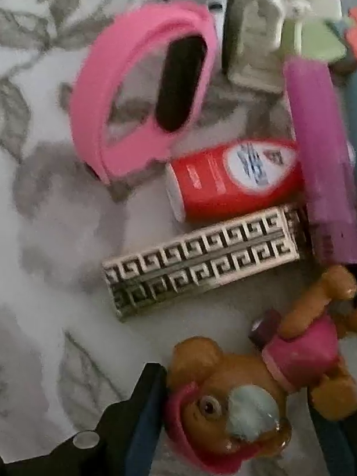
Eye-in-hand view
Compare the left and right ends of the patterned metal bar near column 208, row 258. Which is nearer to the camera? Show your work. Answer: Ends: right column 308, row 226; left column 109, row 292
Axis, left to right (right, down, forward): (0.95, -0.30, 0.09)
Result: left
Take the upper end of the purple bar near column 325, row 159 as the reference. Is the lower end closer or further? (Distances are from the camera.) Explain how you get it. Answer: Ends: lower column 342, row 265; upper column 301, row 55
Axis, upper to lower (right, down, forward): (0.10, 0.98, -0.17)
Result: closer
